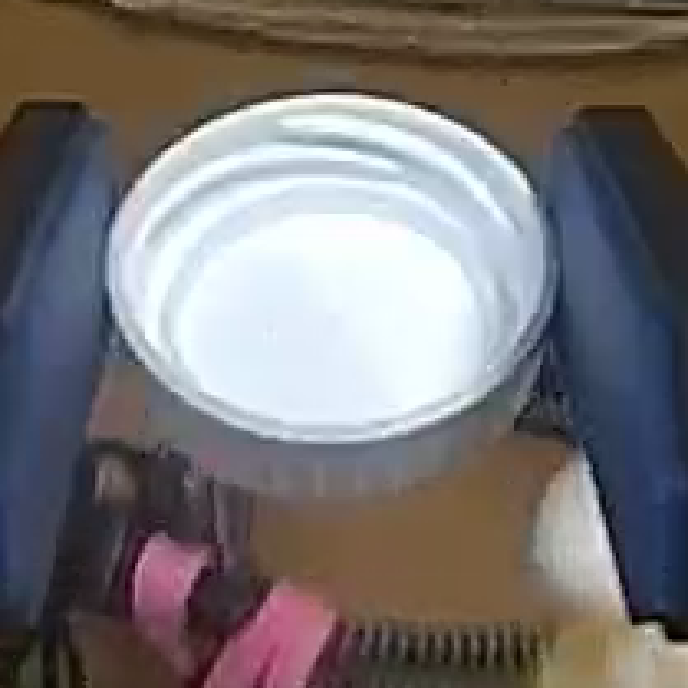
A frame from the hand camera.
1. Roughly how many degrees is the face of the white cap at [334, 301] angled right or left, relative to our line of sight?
1 degree right
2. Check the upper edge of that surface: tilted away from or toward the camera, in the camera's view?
Away from the camera
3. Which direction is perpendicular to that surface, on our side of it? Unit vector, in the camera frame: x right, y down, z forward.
[0.02, -0.51, -0.86]
